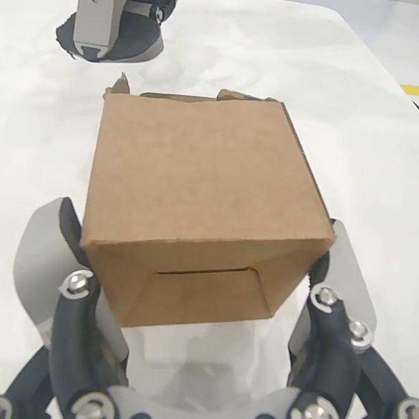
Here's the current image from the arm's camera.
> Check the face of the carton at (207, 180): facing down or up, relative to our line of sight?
up
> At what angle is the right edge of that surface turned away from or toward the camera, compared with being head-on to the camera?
6° away from the camera
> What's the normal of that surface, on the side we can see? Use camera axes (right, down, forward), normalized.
(0.09, -0.60, -0.79)
